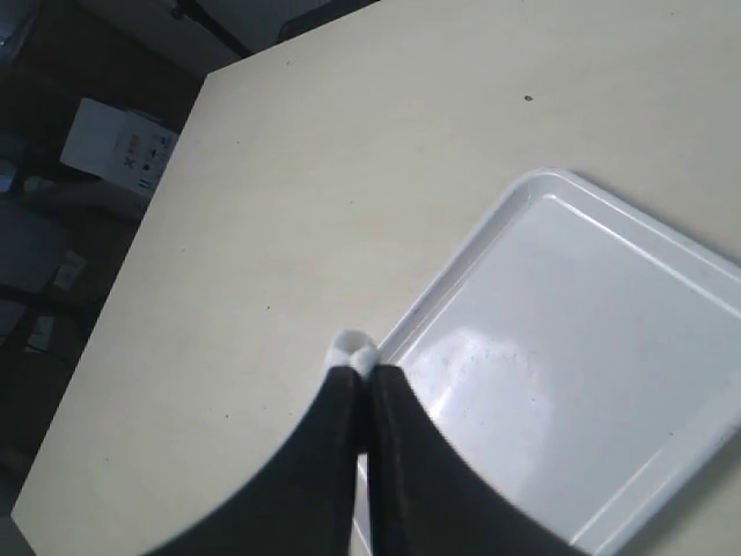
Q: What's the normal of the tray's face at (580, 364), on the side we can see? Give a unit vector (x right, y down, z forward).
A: (-0.67, -0.36, -0.65)
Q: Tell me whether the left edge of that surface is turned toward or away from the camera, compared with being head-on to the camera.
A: Away from the camera
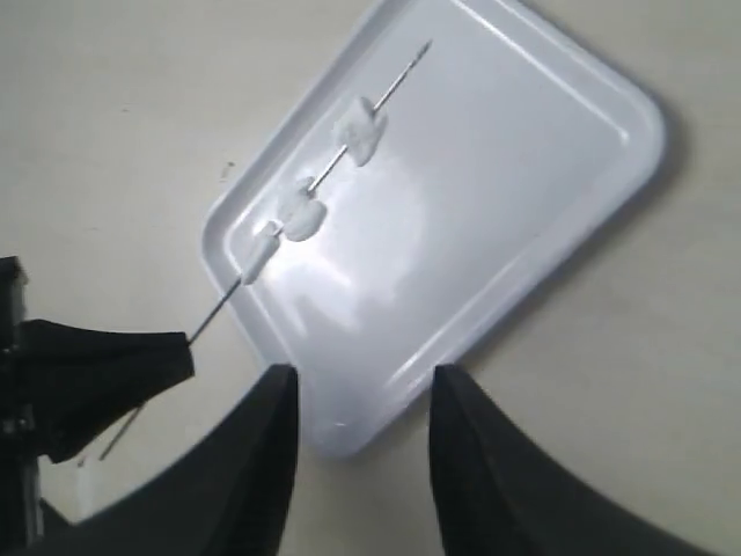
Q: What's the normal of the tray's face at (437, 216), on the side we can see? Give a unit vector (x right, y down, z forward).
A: (-0.52, -0.12, -0.84)
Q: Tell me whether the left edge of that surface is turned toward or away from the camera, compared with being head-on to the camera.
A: Away from the camera
